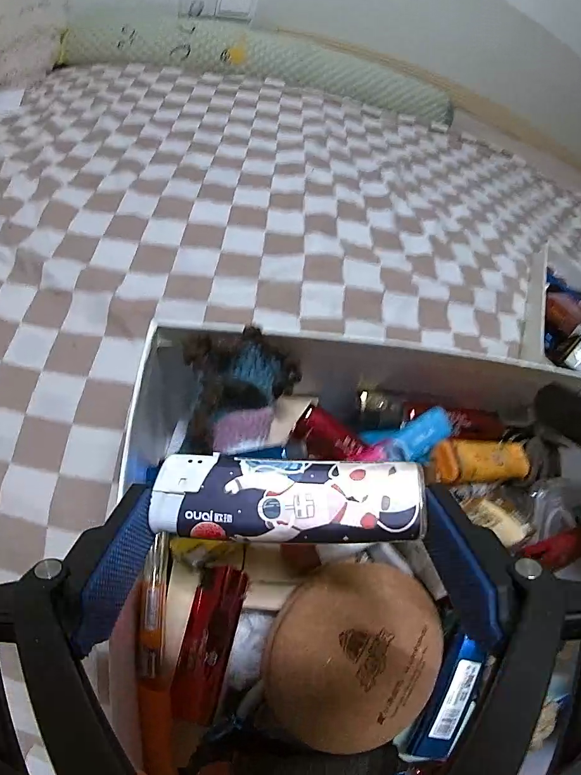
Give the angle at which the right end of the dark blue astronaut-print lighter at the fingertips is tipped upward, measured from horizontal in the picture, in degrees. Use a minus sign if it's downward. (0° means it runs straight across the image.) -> -2
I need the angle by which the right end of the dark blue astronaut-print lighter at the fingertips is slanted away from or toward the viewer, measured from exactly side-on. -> 1° away.
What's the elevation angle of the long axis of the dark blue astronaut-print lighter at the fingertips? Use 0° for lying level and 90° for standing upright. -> 12°.
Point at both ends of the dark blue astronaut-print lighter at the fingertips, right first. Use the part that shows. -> column 425, row 502 and column 149, row 494
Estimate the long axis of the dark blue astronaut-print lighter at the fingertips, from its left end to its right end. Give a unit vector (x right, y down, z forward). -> (1.00, 0.03, 0.01)
